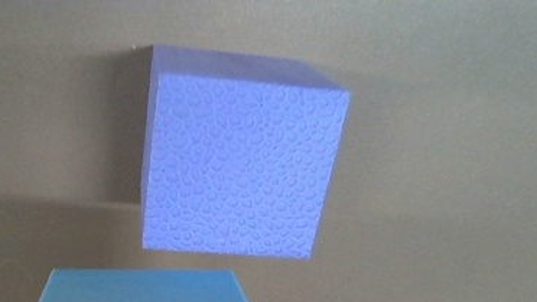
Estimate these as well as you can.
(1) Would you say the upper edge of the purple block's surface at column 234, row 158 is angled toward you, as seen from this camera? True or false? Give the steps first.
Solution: Normal (right, down, forward): x=0.20, y=0.30, z=-0.93
Result: true
